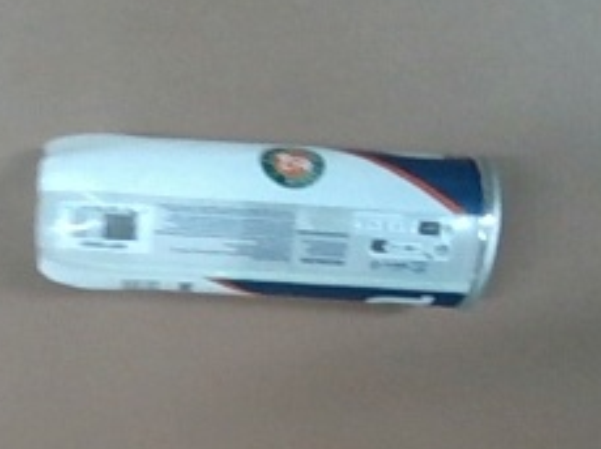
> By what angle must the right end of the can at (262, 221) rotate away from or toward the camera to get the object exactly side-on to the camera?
turn it 6° toward the camera
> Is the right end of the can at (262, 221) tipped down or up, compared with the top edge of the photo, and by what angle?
4° down
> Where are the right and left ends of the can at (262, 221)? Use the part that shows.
(499, 237) and (36, 207)
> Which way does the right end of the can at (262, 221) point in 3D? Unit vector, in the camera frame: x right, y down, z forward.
(0.99, 0.08, 0.14)
